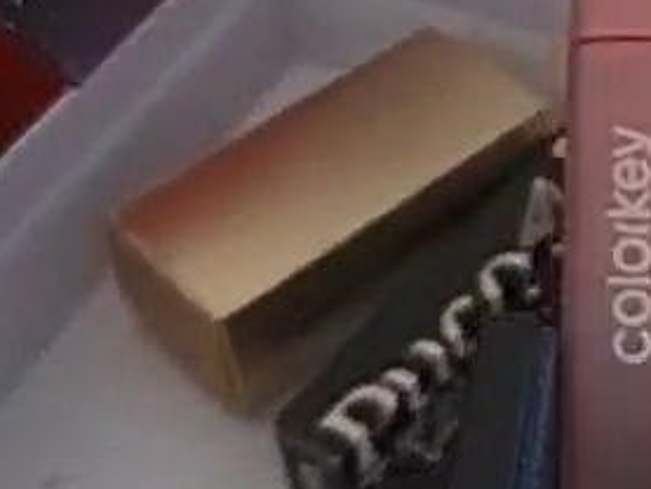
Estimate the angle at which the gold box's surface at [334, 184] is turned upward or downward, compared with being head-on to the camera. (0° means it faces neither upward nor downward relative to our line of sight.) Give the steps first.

Normal (right, down, forward): x=-0.08, y=-0.67, z=-0.74
Result: 44 degrees upward

